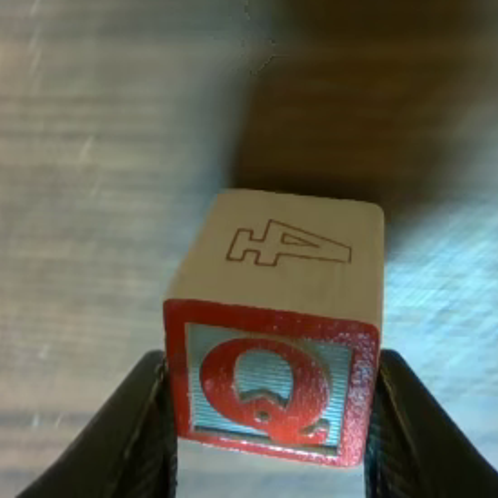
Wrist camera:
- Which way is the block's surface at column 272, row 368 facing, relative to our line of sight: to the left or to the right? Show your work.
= Normal (right, down, forward): (-0.22, 0.49, -0.84)
Result: To the left
